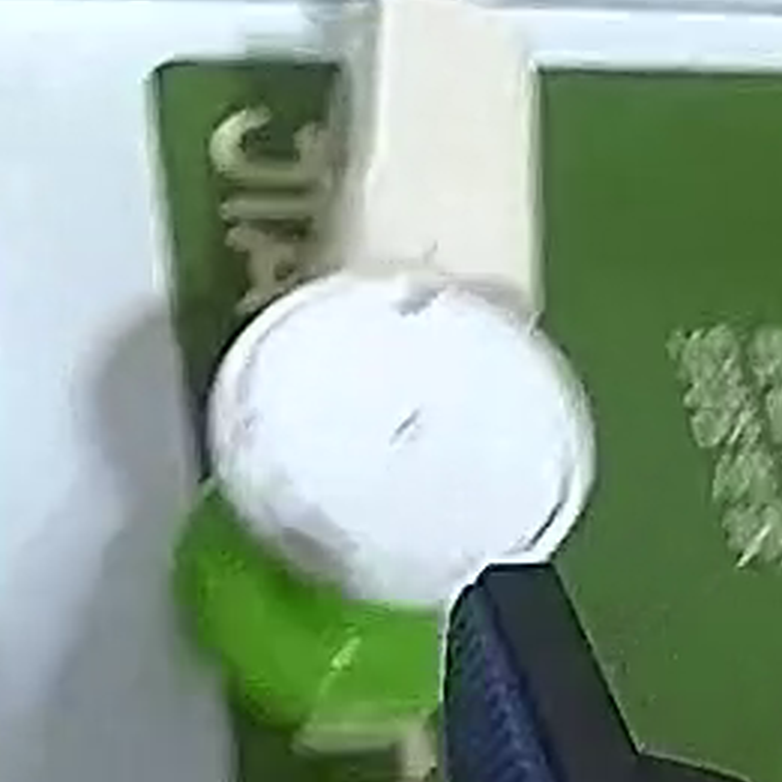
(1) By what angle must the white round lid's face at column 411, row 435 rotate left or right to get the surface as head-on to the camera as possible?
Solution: Turn it left by 16°.
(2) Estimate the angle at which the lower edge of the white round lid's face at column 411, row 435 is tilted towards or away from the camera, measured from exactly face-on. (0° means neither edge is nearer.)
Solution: Towards by 33°.
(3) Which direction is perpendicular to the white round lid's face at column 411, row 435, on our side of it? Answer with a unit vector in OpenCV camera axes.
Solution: (0.23, -0.54, -0.81)
